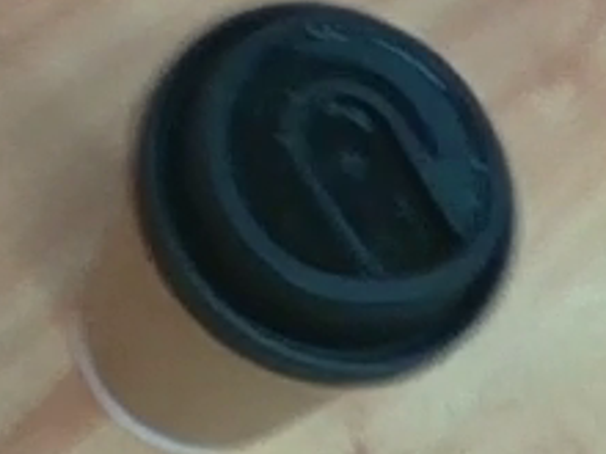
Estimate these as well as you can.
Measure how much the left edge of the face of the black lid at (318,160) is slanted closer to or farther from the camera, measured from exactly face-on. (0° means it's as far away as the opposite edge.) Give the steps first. Normal (right, down, forward): [0.34, -0.38, -0.86]
Result: Closer by 22°.
